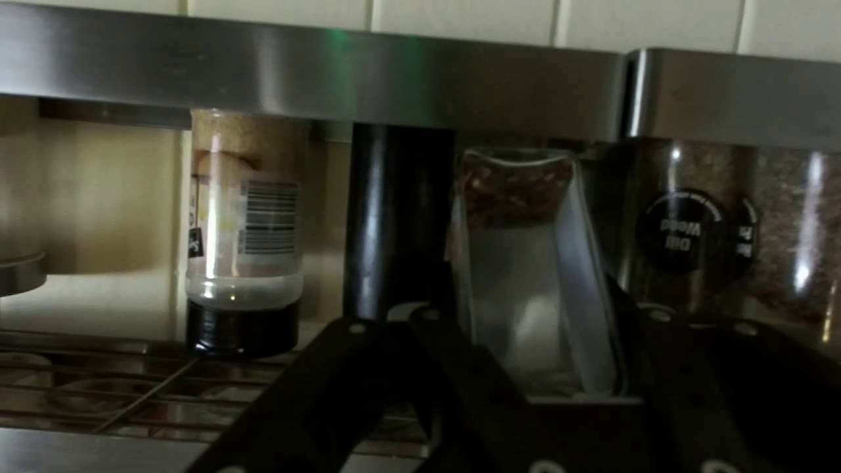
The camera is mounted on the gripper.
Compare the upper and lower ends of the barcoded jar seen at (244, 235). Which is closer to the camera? upper
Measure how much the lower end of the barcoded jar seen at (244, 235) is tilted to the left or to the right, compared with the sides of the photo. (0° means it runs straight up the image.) 0°
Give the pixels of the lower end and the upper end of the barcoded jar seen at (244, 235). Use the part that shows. (244, 358) and (243, 112)
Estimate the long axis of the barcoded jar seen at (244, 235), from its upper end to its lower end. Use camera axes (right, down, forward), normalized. (-0.05, 0.99, 0.14)
